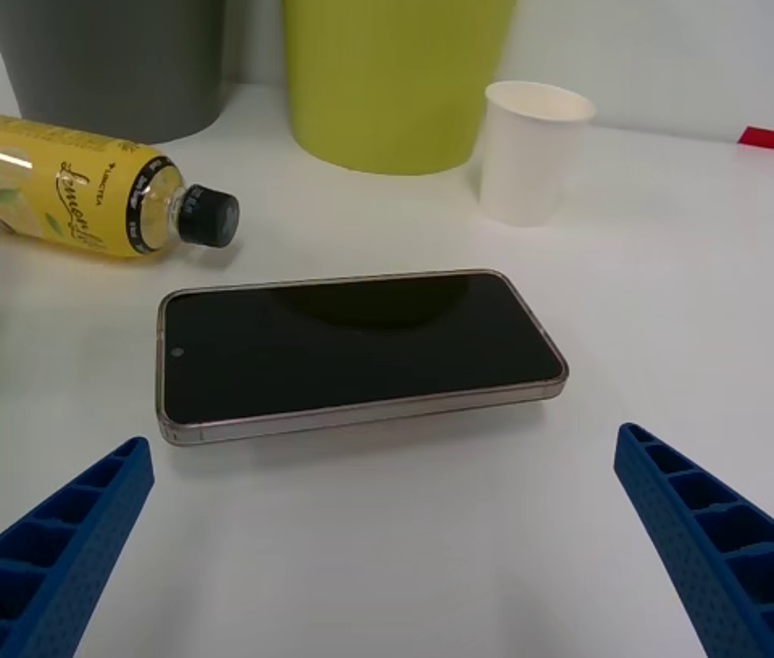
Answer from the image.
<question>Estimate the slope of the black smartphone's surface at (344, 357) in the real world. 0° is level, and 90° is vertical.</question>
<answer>0°</answer>
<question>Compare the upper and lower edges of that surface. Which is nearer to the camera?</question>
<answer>the lower edge</answer>
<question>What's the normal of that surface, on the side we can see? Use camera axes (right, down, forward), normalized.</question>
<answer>(0.11, -0.77, -0.63)</answer>
